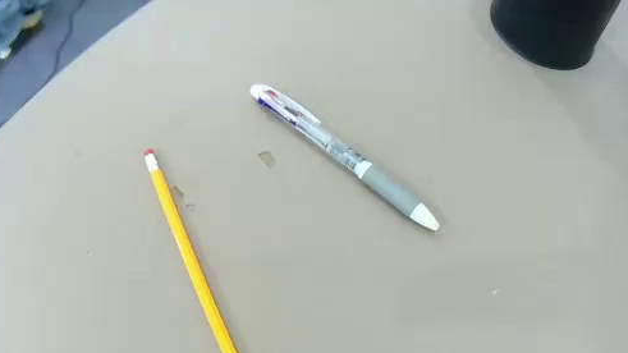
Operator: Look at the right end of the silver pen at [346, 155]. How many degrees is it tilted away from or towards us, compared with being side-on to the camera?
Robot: Towards by 21°
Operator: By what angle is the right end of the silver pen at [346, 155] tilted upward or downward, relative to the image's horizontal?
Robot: Down by 38°
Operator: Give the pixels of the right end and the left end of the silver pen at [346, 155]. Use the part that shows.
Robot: [436, 229] and [252, 86]
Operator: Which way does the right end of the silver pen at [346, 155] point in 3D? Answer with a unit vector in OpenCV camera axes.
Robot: (0.72, 0.59, -0.36)
